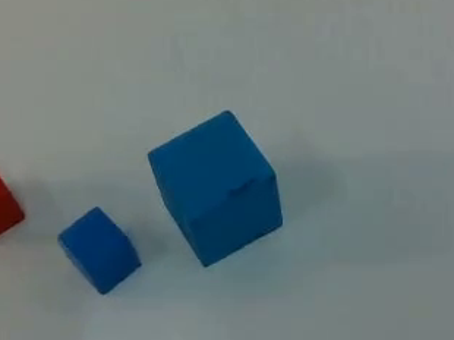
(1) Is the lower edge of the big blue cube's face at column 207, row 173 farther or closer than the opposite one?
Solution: Closer.
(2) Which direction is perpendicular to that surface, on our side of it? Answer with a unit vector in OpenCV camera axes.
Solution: x=-0.12, y=-0.59, z=-0.80
